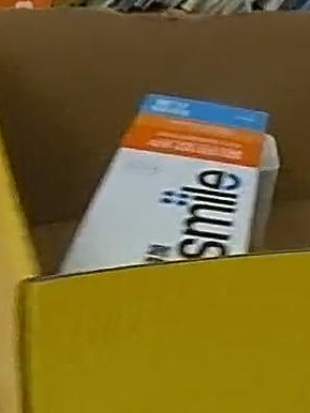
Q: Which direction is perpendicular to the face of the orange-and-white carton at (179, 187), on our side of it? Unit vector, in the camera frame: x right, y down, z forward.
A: x=0.09, y=-0.86, z=-0.51
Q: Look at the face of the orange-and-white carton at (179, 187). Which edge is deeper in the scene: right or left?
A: the right edge
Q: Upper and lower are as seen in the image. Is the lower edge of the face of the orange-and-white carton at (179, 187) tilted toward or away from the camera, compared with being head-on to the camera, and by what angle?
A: toward the camera by 61 degrees
